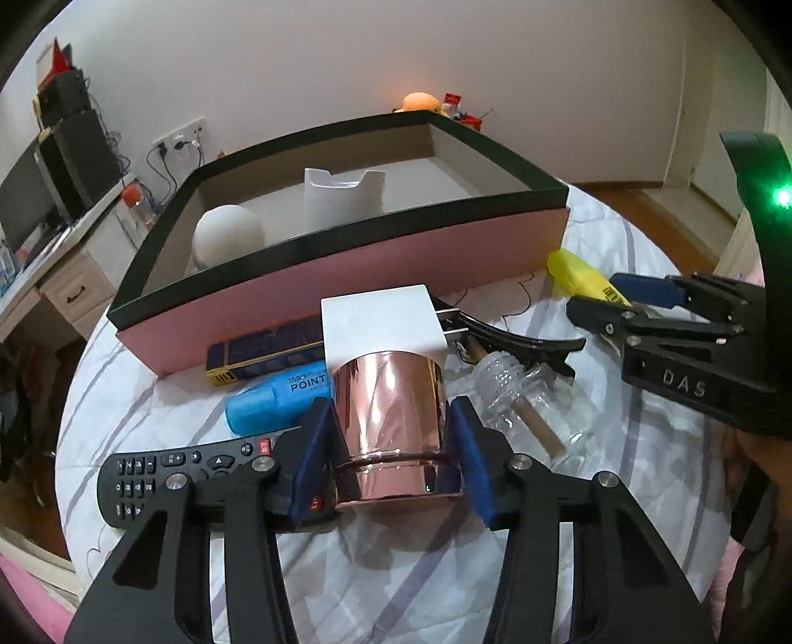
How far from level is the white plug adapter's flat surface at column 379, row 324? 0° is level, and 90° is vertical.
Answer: 6 deg
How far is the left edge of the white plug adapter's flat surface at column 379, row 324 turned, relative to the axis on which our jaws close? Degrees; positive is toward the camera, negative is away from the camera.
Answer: -1
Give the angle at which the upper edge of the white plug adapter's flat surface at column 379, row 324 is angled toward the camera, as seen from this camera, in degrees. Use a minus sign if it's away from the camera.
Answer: -41
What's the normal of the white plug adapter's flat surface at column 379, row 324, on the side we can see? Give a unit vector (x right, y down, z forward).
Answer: [0.02, -0.66, -0.75]
